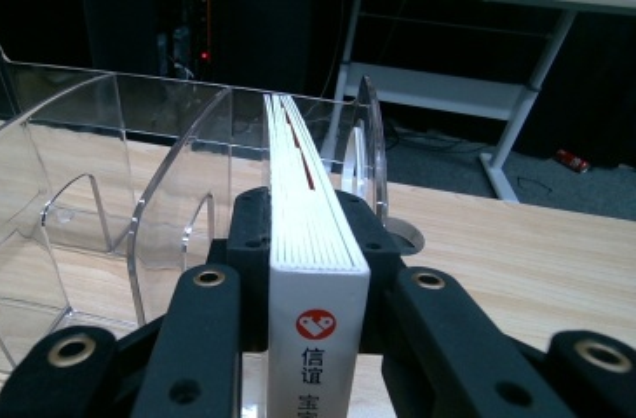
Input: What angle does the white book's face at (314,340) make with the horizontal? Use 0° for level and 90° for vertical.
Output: 74 deg.
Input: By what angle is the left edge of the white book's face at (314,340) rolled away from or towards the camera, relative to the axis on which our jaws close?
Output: 1 deg towards.
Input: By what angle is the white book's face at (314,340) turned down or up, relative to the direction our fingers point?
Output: 4 deg down.
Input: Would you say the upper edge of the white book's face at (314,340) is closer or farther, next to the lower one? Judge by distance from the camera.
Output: Closer.
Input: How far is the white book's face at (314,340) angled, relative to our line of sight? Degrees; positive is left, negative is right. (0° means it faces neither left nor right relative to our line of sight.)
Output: -9
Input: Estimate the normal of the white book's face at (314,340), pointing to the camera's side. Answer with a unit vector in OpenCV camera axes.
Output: [0.15, 0.37, -0.92]
